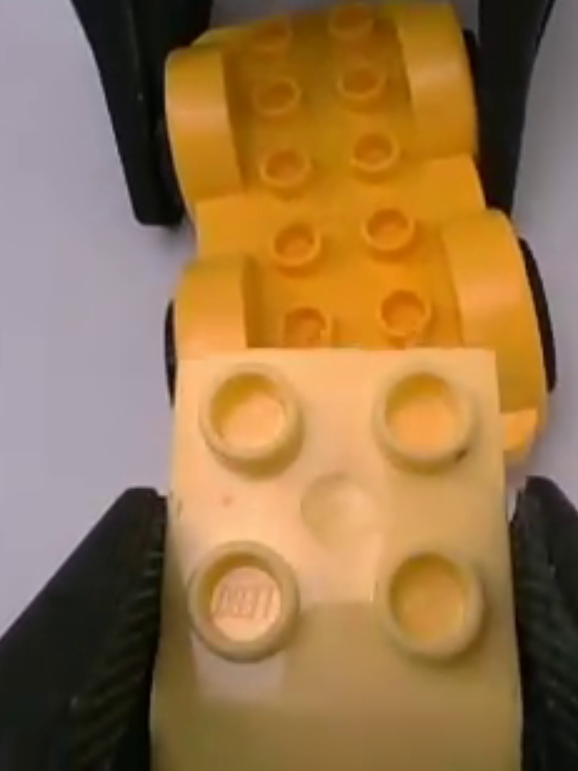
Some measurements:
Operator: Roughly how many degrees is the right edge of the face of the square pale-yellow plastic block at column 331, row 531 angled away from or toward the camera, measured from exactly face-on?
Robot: away by 3°
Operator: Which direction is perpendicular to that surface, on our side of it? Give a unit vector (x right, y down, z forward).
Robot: (0.00, -0.27, -0.96)
